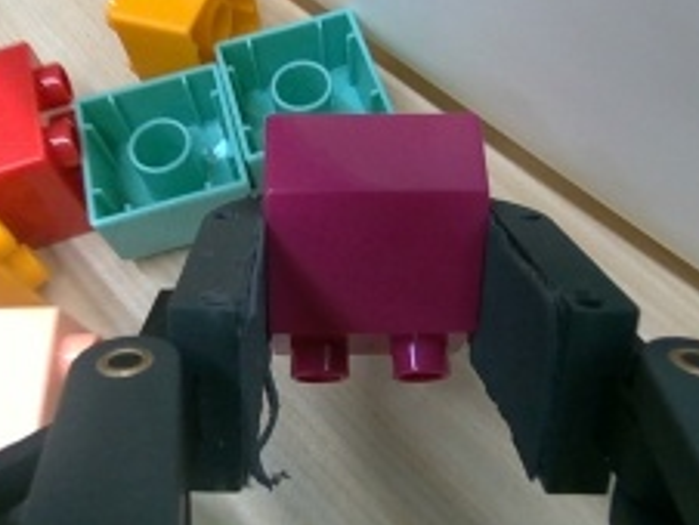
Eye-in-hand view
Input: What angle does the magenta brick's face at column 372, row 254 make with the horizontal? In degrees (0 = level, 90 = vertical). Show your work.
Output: Normal (right, down, forward): [0.11, 0.42, -0.90]
Up: [-0.02, -0.38, -0.93]
Result: 48°
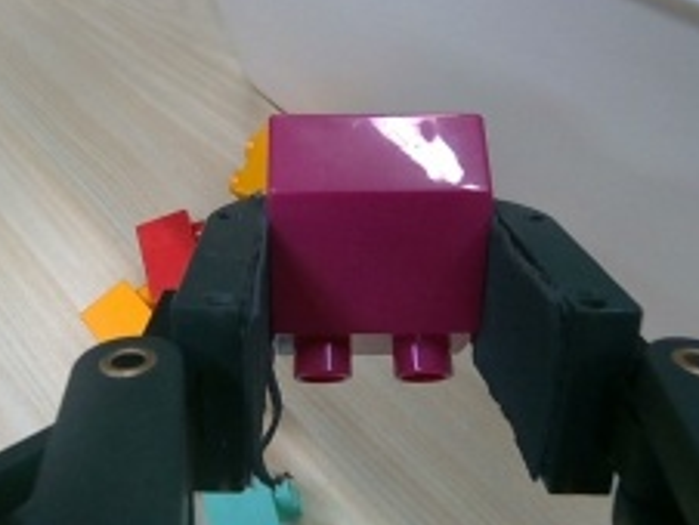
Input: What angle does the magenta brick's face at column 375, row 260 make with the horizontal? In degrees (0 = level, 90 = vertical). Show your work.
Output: Normal (right, down, forward): [-0.02, 0.28, -0.96]
Up: [-0.09, -0.44, -0.89]
Result: 43°
